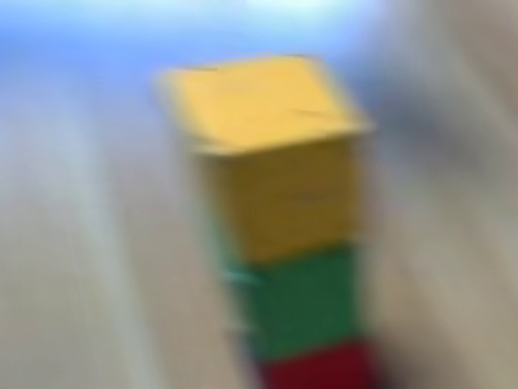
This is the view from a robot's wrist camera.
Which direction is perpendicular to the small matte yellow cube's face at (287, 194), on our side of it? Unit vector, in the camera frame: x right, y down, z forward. x=0.22, y=0.51, z=-0.84
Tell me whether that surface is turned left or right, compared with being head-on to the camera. right
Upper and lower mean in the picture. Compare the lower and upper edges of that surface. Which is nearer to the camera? upper
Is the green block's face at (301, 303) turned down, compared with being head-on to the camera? yes
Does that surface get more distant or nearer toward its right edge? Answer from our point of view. more distant
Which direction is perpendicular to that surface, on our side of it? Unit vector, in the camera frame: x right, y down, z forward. x=0.20, y=0.54, z=-0.82
